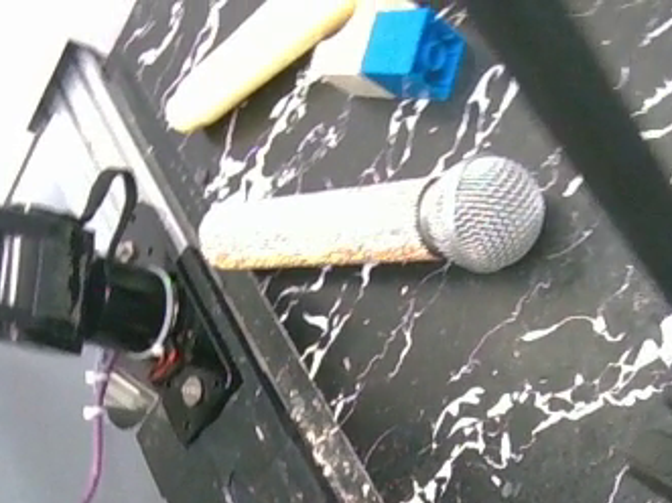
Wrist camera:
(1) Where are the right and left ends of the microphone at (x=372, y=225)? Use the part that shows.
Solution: (x=545, y=208) and (x=200, y=243)
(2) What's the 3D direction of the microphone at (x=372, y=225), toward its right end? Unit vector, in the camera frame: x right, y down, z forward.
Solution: [0.64, -0.05, -0.77]
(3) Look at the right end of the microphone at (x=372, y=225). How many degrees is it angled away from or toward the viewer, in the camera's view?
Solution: Toward by 50°.
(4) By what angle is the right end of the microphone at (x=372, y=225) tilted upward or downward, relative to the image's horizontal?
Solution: Up by 6°.
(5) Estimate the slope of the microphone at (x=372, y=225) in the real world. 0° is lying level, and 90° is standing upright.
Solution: 4°.
